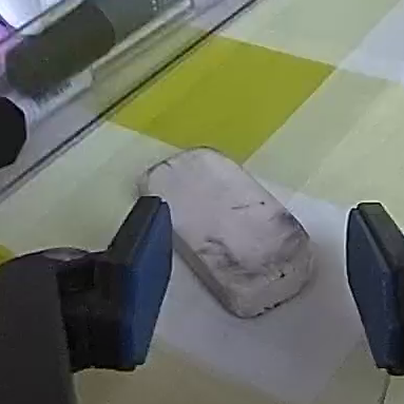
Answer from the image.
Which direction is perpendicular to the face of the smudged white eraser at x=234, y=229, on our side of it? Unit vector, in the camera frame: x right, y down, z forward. [-0.24, -0.63, -0.74]
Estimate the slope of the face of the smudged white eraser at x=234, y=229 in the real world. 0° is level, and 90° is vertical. 7 deg
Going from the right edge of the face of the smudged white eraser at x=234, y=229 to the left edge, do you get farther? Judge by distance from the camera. yes
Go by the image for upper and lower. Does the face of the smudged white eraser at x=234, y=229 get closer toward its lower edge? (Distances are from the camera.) yes
